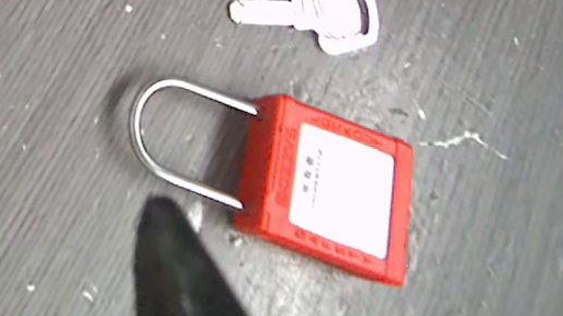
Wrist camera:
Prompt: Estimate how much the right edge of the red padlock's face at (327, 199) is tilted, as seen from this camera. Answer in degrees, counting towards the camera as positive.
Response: -30

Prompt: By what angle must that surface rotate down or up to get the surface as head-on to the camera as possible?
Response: Turn it down by 1°

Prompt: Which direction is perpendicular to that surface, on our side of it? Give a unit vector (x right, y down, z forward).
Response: (0.47, -0.05, -0.88)

